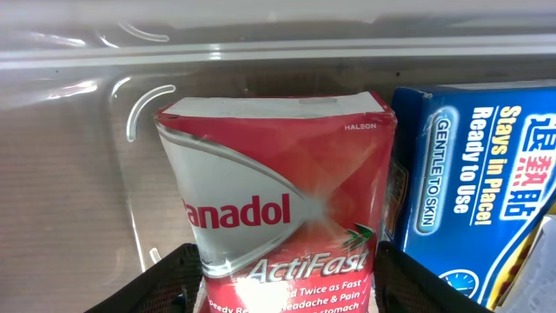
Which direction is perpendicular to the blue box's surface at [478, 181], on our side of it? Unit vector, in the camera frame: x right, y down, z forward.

[0.01, 0.34, -0.94]

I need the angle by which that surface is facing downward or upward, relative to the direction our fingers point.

6 deg up

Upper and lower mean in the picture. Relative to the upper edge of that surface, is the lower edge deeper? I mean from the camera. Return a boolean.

true

